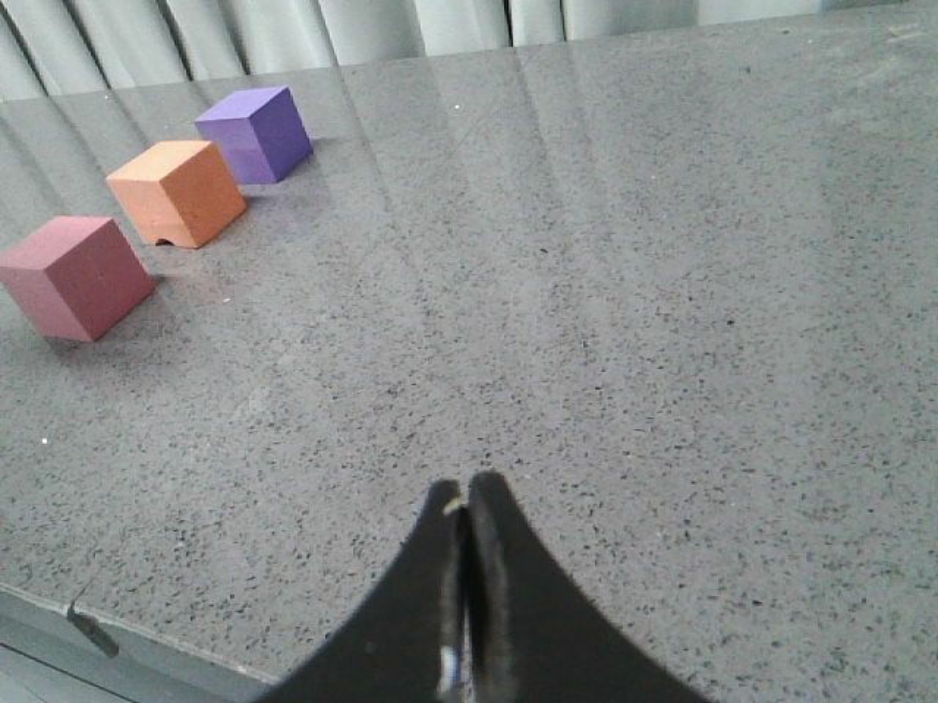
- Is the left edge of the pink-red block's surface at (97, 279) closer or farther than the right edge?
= closer
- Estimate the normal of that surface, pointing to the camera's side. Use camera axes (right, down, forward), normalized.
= (0.86, 0.17, -0.48)
